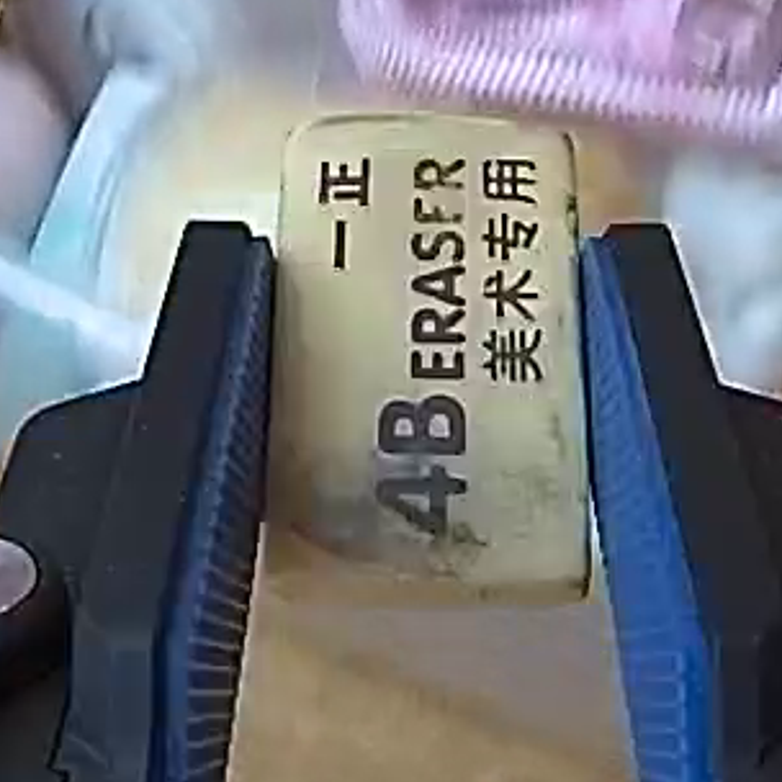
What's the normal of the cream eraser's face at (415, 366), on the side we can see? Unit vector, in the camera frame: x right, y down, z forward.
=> x=-0.04, y=-0.36, z=-0.93
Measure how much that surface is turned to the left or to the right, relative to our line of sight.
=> left by 1°
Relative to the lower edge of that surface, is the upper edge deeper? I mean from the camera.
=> yes
